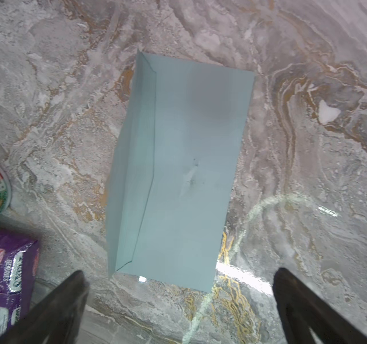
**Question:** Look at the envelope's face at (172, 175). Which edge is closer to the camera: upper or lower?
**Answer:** Upper

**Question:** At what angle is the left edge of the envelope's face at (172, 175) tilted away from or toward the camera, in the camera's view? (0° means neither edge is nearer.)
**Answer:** Away by 7 degrees

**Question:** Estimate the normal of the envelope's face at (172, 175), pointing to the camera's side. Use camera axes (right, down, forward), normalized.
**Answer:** (-0.07, 0.16, -0.99)

